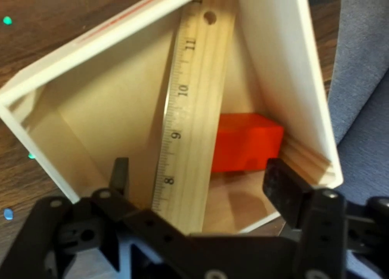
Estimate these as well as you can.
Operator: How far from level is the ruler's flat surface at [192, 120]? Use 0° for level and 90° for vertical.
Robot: 22°
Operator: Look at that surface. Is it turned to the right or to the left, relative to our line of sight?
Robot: right
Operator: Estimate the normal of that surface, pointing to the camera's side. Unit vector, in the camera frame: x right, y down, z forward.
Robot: (0.25, 0.04, -0.97)
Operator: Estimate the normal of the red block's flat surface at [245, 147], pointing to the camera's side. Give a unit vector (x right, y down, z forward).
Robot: (0.29, 0.37, -0.88)
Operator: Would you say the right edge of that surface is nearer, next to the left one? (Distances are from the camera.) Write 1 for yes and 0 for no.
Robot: 0
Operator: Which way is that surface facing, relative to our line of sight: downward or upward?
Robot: down
